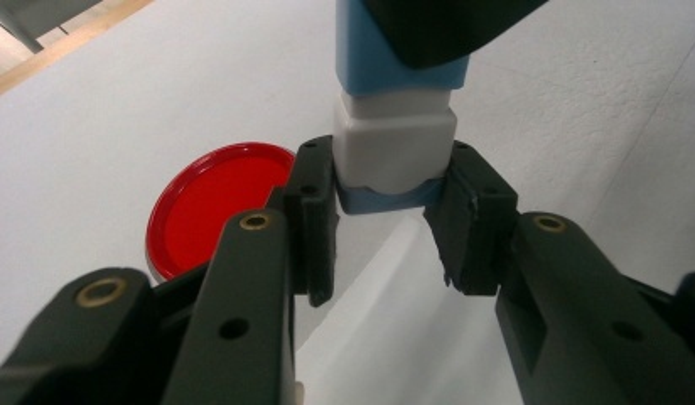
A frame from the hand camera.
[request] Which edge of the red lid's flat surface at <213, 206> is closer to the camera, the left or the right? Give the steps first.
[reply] Normal (right, down, forward): (-0.19, -0.55, -0.81)
Result: right
